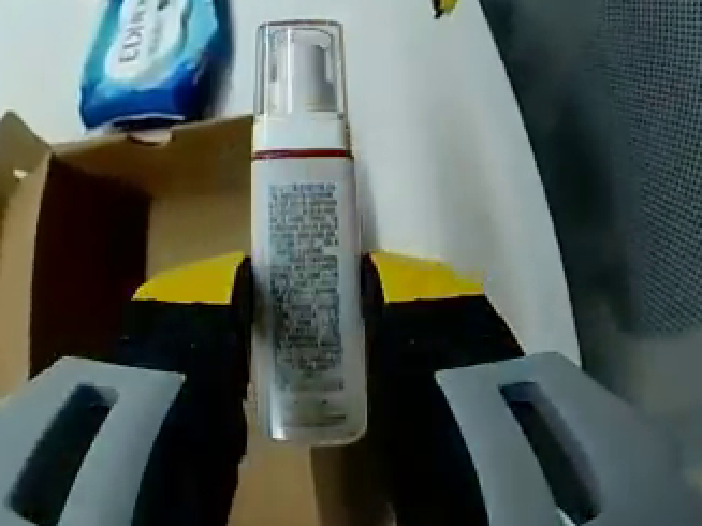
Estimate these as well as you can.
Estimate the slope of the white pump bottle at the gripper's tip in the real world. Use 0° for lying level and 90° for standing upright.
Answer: 9 degrees.
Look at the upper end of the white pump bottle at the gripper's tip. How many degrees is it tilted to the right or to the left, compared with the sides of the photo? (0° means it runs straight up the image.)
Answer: 2 degrees left.
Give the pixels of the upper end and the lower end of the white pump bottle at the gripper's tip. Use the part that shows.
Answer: [298, 20] and [310, 446]
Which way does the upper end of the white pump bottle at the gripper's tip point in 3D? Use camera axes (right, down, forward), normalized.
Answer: [-0.05, -1.00, 0.01]
